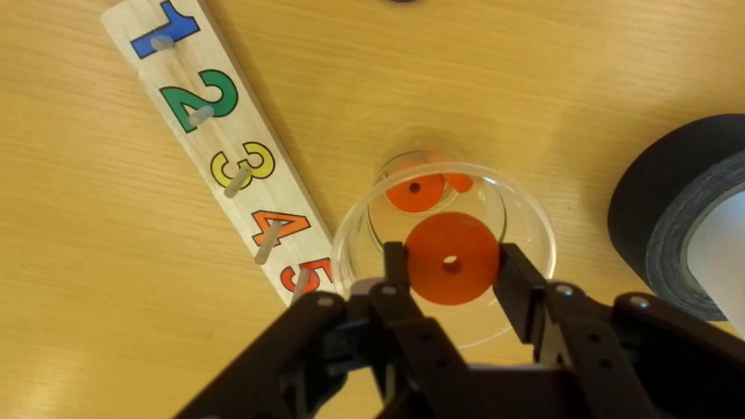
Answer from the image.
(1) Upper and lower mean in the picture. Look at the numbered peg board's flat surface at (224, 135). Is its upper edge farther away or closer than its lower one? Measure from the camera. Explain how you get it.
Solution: Normal (right, down, forward): [-0.01, 0.45, -0.89]
Result: closer
